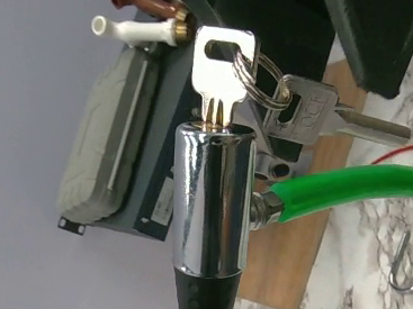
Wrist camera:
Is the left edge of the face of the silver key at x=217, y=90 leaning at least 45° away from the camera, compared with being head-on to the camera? no
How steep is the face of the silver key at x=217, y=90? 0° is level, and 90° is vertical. 48°
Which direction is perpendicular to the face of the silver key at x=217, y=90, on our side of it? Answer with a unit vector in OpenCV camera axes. x=-0.40, y=0.10, z=-0.91
